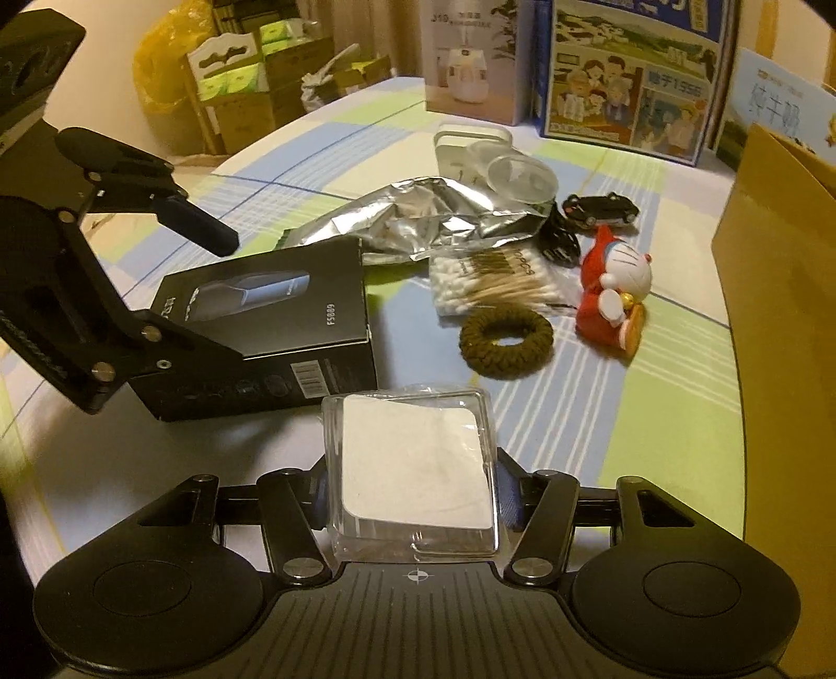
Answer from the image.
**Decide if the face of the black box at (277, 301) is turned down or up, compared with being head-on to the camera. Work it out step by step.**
Normal (right, down, forward): x=-0.03, y=-0.64, z=-0.77
Result: Up.

